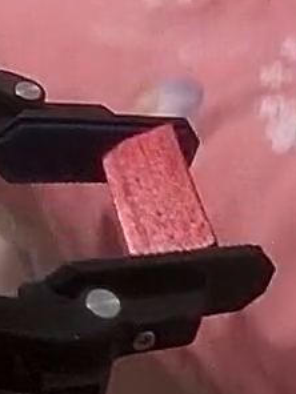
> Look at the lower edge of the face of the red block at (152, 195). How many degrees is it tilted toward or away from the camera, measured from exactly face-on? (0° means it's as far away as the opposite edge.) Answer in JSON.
{"direction": "toward", "degrees": 38}
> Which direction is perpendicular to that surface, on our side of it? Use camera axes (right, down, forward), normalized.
[-0.17, -0.61, -0.78]
